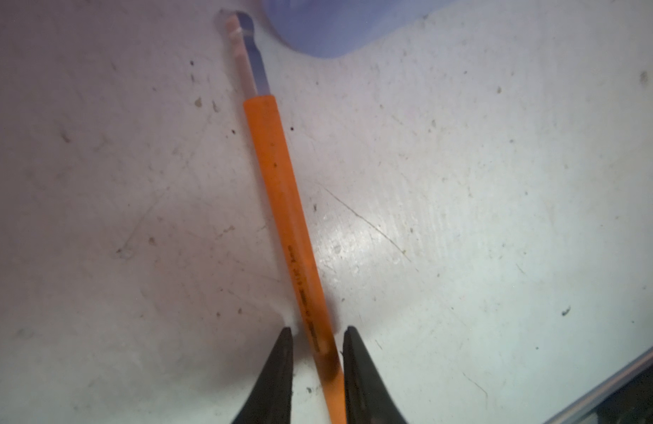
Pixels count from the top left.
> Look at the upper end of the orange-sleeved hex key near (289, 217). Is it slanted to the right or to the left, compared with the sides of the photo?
to the left
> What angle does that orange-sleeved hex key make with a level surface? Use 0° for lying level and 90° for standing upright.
2 degrees
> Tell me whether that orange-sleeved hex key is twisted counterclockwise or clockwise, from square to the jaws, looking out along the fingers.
counterclockwise
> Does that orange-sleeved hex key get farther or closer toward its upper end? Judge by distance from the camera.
closer
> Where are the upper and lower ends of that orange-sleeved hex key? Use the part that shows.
(235, 12) and (344, 423)
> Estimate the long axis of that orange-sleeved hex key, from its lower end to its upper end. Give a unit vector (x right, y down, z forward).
(-0.23, -0.94, -0.26)
